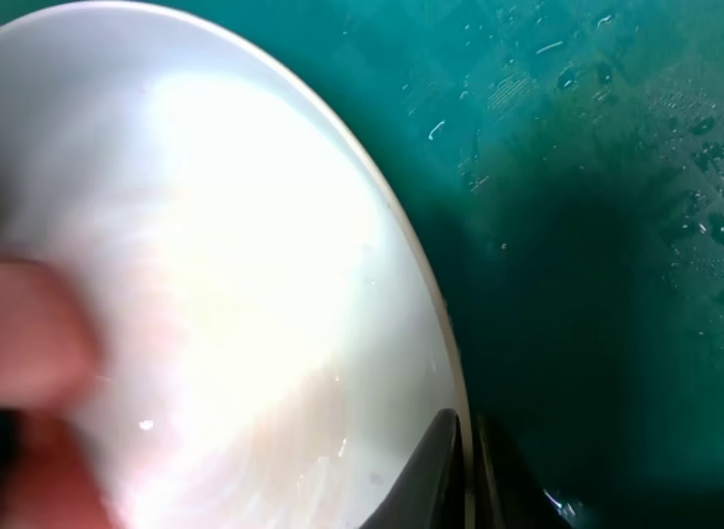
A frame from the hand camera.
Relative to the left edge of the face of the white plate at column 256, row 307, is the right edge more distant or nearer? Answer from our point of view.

Nearer.

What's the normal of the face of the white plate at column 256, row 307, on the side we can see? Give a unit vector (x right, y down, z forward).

x=-0.49, y=0.06, z=-0.87

